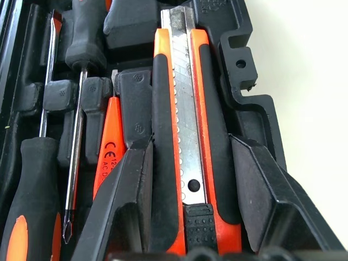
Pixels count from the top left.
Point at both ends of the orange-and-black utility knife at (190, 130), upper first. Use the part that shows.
(178, 6) and (201, 254)
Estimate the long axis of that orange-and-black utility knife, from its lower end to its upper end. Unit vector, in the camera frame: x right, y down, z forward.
(-0.07, -0.95, 0.31)
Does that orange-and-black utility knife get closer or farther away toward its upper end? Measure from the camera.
farther away
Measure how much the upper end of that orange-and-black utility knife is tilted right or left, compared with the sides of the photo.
5° left
